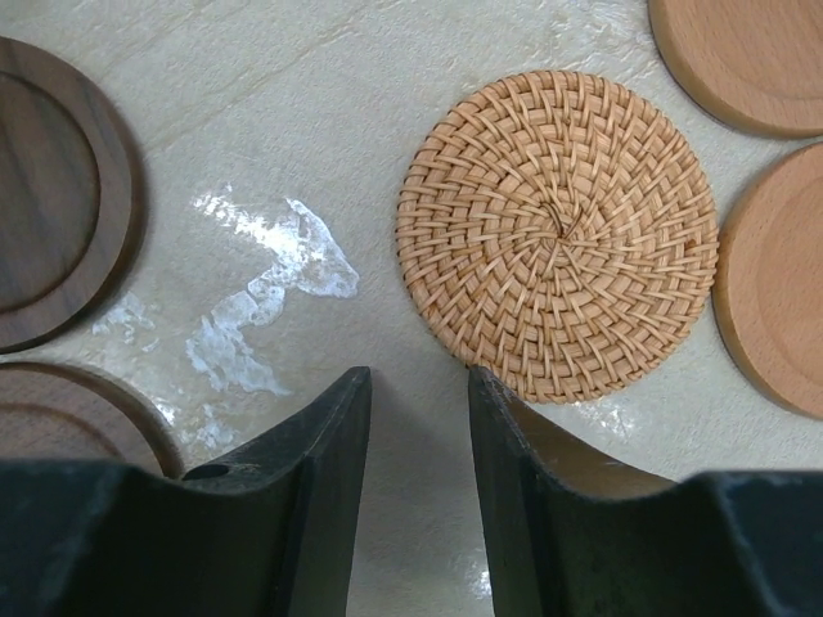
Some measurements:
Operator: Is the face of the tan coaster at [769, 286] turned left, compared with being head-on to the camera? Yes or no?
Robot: No.
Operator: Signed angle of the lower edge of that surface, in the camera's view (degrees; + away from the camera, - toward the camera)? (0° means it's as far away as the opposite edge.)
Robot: -2
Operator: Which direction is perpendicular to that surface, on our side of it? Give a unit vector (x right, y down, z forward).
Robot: [0.07, 0.00, -1.00]
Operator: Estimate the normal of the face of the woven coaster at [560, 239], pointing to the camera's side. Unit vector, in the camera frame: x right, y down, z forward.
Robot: [0.01, -0.03, -1.00]
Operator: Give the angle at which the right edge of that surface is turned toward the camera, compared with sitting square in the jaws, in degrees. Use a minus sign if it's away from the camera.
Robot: -2
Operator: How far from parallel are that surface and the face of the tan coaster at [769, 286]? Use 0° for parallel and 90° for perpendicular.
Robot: 4°.
